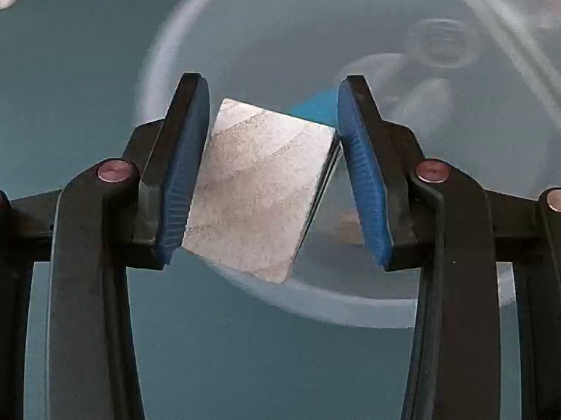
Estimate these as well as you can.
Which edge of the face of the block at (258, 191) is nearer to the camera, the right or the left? Right.
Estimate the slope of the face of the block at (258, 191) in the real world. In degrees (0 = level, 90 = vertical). 17 degrees.
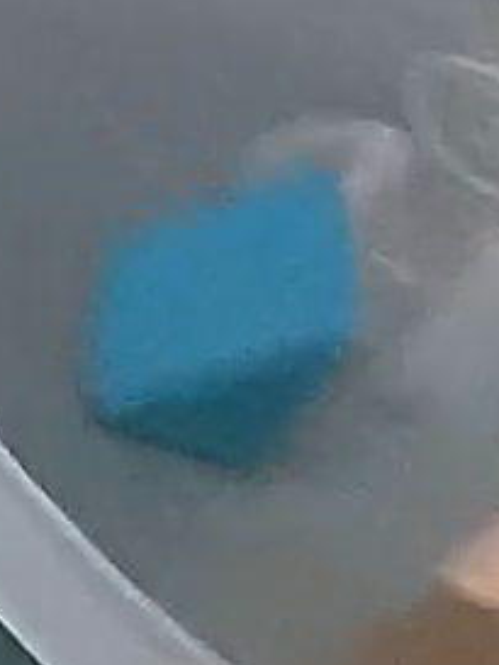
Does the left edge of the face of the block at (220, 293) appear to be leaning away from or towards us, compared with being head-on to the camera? Away.
